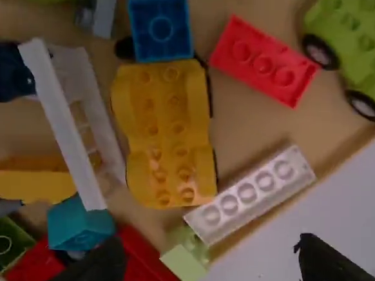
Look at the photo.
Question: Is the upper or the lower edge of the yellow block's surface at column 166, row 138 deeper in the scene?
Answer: The lower edge.

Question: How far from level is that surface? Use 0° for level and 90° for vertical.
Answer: 2°.

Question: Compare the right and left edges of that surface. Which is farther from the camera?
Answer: The left edge.

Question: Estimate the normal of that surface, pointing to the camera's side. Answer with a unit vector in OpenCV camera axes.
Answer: x=-0.08, y=0.22, z=-0.97

